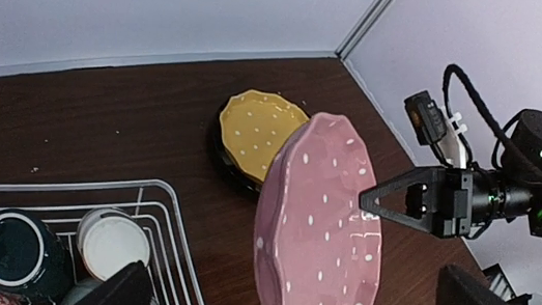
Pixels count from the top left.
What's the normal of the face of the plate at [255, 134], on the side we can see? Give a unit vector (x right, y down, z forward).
[0.45, -0.53, -0.72]
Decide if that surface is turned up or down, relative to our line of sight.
up
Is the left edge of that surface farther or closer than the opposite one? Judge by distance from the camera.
closer
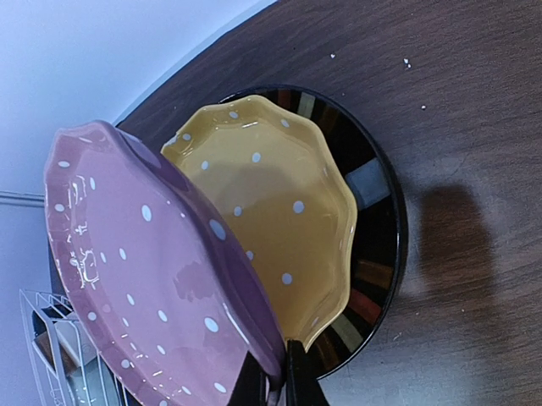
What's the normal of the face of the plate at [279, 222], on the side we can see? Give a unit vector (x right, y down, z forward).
[-0.56, -0.06, -0.83]
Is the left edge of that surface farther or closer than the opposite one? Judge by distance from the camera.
farther
